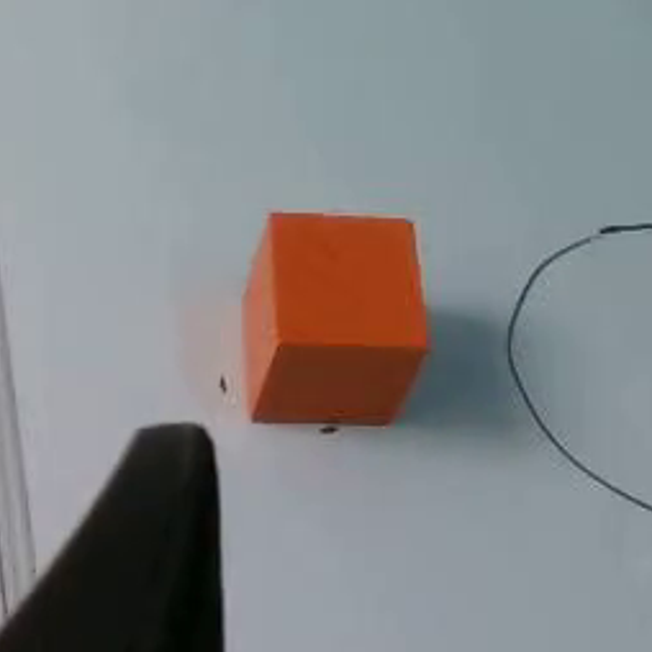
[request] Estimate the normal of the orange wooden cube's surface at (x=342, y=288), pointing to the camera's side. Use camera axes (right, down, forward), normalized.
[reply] (0.20, -0.52, -0.83)
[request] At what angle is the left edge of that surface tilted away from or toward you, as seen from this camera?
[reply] toward me by 14°
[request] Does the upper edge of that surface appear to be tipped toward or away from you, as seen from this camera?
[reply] away from me
